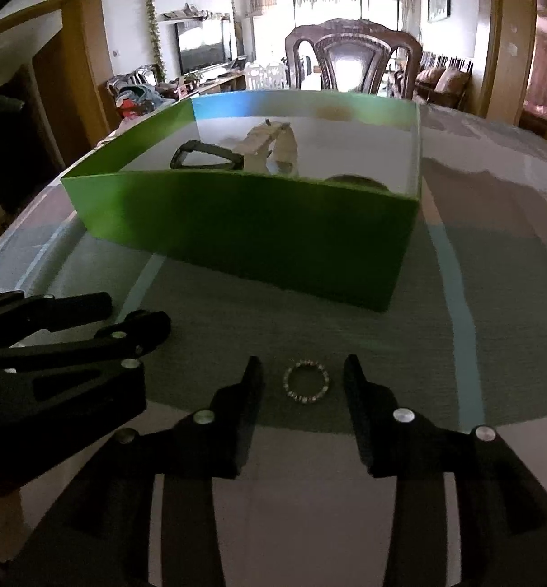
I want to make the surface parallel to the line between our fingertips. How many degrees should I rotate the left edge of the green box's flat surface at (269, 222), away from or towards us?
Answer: Turn it 20 degrees towards us
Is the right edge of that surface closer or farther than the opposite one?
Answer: Closer
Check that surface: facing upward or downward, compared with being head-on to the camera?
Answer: Downward
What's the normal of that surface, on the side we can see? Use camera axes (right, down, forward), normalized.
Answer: x=-0.40, y=0.78, z=-0.47
